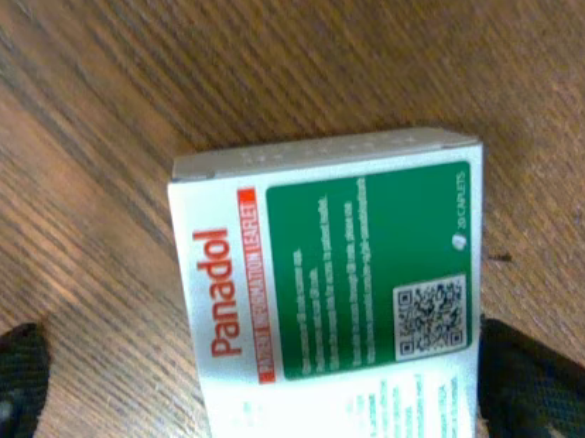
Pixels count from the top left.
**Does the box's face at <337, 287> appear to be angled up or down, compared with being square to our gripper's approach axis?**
up

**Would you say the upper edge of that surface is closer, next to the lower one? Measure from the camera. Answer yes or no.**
yes

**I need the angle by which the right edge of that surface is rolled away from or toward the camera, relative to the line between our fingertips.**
7° away from the camera

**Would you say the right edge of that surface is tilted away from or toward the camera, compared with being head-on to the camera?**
away from the camera

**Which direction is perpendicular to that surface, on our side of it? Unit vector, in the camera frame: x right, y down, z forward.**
(0.18, 0.29, -0.94)

